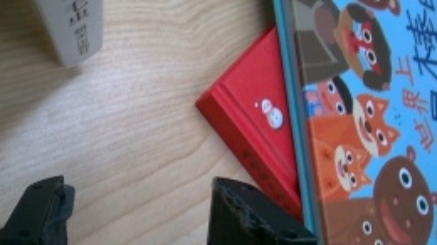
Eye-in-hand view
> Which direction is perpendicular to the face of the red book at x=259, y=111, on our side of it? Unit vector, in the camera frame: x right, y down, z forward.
(0.61, -0.33, -0.72)
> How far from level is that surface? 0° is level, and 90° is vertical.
2 deg
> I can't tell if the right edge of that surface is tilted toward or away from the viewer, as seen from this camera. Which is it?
away
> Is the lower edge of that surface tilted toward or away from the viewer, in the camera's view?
toward
